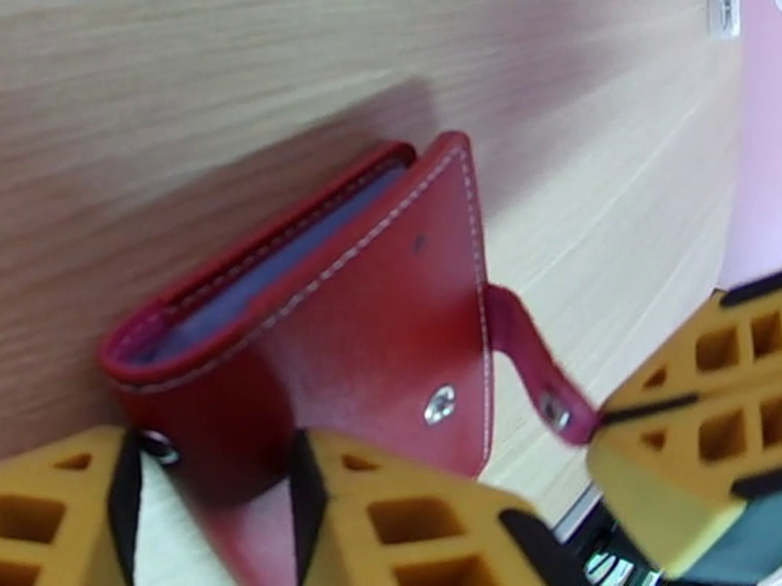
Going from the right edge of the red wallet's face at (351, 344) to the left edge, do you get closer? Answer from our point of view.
yes
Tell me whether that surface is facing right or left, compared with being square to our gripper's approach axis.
right
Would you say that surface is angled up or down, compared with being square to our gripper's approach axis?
up
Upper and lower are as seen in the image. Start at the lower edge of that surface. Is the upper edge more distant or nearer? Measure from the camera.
nearer
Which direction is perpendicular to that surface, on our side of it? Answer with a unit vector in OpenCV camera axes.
x=0.76, y=0.28, z=-0.58
